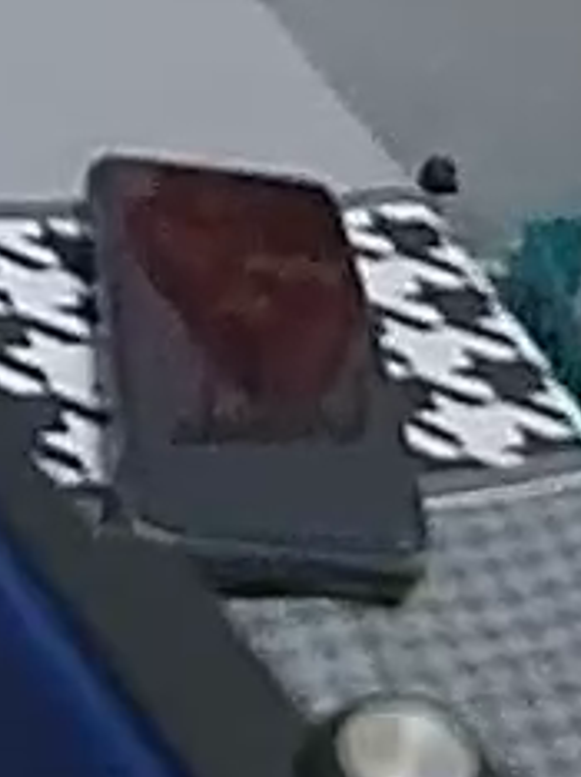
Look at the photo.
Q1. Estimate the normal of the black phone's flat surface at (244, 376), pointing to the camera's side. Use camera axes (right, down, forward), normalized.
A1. (0.28, -0.79, -0.55)

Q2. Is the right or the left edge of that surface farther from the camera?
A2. The right edge.

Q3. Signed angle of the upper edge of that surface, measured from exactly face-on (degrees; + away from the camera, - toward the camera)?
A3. 55

